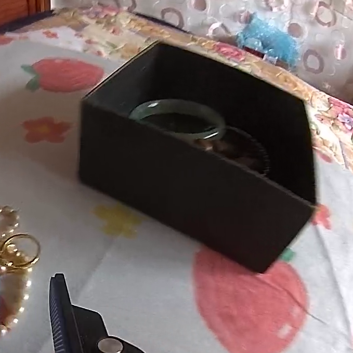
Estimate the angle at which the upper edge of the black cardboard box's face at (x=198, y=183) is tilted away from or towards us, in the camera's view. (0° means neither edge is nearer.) 37 deg towards us
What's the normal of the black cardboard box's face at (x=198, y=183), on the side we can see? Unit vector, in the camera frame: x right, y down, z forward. (-0.31, 0.57, -0.76)
